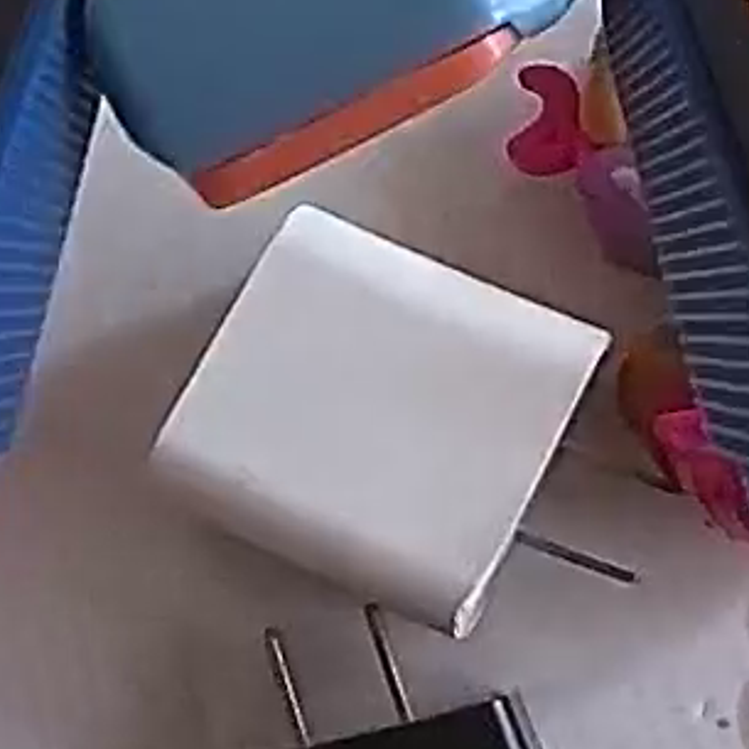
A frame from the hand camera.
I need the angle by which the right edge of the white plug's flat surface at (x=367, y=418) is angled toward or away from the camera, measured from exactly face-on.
toward by 7°
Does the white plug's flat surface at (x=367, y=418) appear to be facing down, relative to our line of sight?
nope
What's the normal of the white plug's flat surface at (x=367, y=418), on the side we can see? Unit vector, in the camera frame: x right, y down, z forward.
[-0.11, -0.17, -0.98]
